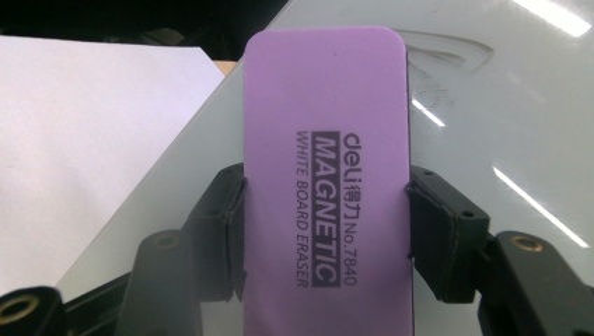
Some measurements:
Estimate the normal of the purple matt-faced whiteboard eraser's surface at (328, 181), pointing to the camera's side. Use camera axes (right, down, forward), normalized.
(-0.07, 0.00, -1.00)
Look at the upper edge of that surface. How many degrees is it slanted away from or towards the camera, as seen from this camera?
towards by 3°
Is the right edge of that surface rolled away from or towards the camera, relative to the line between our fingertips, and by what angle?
towards by 5°
